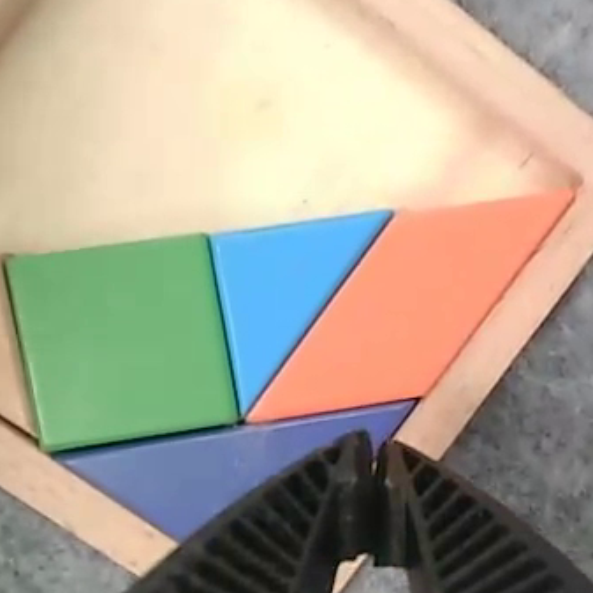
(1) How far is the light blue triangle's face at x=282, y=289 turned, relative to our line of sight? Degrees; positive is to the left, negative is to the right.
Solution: 4
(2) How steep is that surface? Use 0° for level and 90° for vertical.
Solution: 2°
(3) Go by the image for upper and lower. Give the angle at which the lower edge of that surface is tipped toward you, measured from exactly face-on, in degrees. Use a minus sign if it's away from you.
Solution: 1
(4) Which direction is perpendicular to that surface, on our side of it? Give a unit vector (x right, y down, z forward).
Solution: x=-0.06, y=-0.01, z=-1.00
